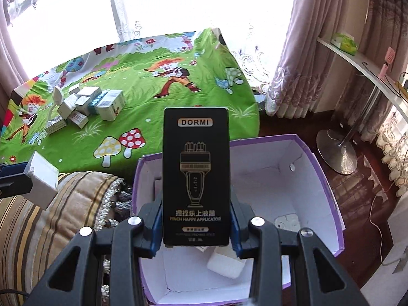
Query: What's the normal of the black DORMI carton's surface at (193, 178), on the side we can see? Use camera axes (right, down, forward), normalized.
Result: (0.01, -0.09, -1.00)
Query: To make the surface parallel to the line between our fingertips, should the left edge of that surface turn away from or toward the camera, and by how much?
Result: turn it toward the camera by 2°
